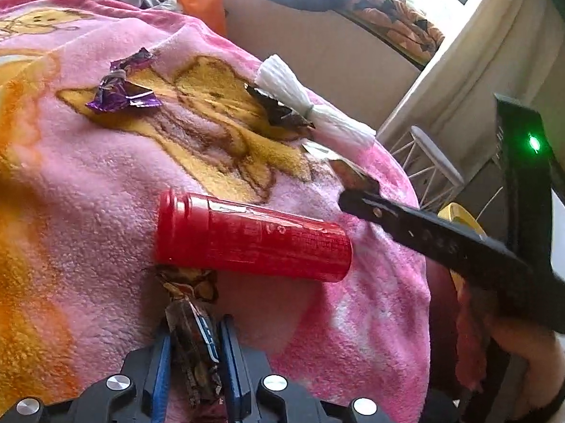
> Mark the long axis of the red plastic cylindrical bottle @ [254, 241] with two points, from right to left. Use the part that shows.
[351, 259] and [155, 225]
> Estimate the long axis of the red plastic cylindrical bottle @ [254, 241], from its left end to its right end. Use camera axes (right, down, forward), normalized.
[0.85, 0.19, 0.49]
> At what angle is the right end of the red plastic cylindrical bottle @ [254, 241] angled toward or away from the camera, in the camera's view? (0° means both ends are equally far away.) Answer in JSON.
{"direction": "away", "degrees": 28}
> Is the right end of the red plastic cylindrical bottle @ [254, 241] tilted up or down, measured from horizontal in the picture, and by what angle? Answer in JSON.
{"direction": "down", "degrees": 10}
